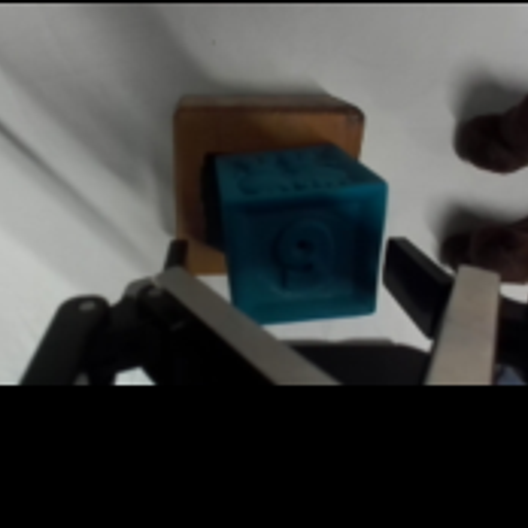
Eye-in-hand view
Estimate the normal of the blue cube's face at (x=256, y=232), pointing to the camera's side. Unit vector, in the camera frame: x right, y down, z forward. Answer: (0.32, 0.41, -0.85)
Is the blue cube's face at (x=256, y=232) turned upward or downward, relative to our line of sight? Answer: down
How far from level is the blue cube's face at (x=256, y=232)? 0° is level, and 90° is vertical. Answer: 12 degrees
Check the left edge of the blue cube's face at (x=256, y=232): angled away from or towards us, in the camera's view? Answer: towards
